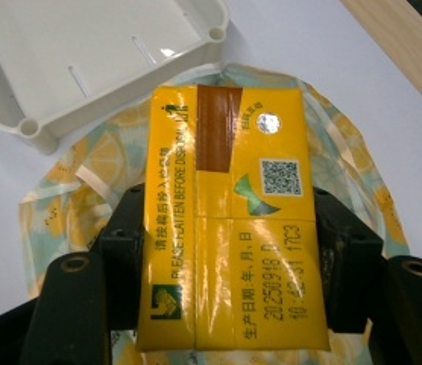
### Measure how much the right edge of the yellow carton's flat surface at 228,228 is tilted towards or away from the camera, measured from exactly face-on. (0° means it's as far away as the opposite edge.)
7° away from the camera

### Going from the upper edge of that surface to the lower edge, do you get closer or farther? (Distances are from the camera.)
closer

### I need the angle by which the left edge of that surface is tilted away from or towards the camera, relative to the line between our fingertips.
0°

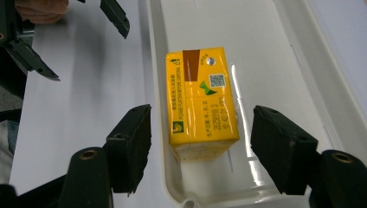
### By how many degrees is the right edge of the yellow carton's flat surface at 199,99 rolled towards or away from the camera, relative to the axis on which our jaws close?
2° towards the camera

